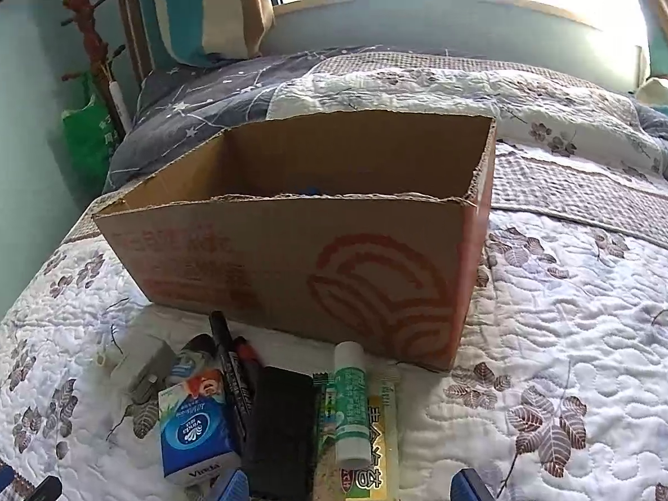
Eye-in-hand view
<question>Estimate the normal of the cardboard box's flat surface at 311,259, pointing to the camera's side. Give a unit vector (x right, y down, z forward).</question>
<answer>(-0.41, 0.59, -0.70)</answer>
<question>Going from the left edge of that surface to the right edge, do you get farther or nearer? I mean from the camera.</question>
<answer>nearer</answer>
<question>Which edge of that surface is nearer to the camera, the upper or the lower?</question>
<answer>the upper edge</answer>
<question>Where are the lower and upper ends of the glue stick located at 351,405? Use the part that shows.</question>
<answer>354,469 and 347,341</answer>
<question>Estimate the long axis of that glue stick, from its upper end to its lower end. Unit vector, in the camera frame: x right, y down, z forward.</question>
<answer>(0.01, 0.59, -0.81)</answer>
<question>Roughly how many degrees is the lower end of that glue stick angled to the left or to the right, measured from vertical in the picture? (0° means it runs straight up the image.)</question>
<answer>to the right by 3°</answer>
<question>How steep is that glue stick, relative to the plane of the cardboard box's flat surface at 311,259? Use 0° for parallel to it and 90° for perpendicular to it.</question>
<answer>65°</answer>
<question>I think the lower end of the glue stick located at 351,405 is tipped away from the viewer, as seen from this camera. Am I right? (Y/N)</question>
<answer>N</answer>
